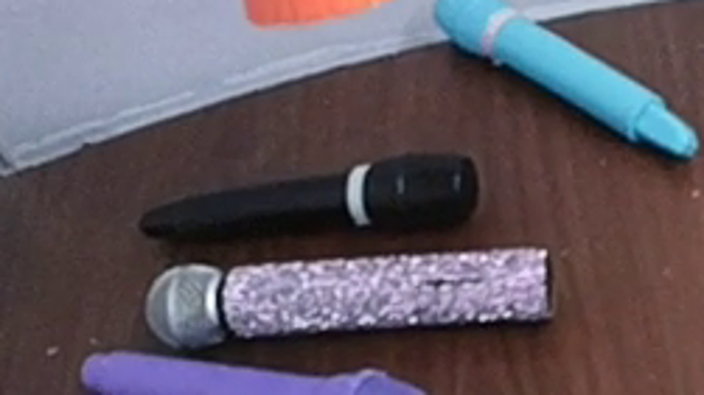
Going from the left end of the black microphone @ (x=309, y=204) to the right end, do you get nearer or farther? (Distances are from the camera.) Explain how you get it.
Ends: right (x=478, y=187); left (x=141, y=228)
Axis, left to right (right, down, forward): x=0.87, y=-0.09, z=-0.48
Result: nearer
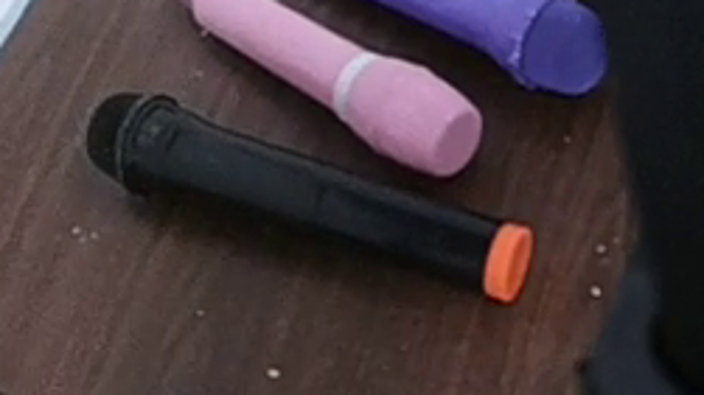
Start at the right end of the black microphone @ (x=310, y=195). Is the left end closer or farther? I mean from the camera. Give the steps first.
Ends: left (x=91, y=117); right (x=528, y=268)
Axis, right to left (right, down, forward): x=-0.86, y=-0.28, z=0.43
Result: farther
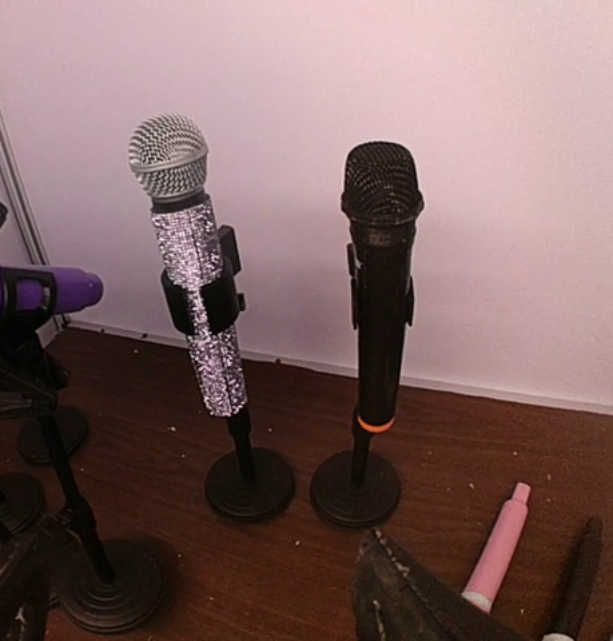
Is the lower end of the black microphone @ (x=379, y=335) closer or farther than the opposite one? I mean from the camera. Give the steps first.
Ends: lower (x=352, y=527); upper (x=384, y=142)
Axis, upper to lower (right, down, forward): x=0.07, y=0.67, z=0.73
Result: farther
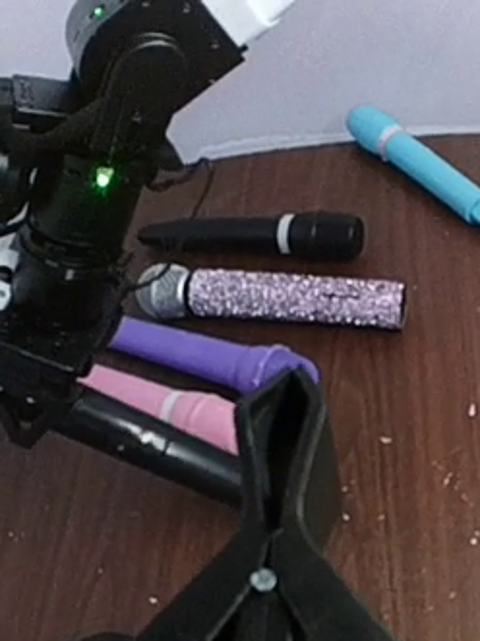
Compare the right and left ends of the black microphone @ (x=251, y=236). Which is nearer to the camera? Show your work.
Ends: left (x=138, y=237); right (x=364, y=239)
Axis, right to left (right, down, forward): x=-0.86, y=-0.07, z=0.51
Result: right
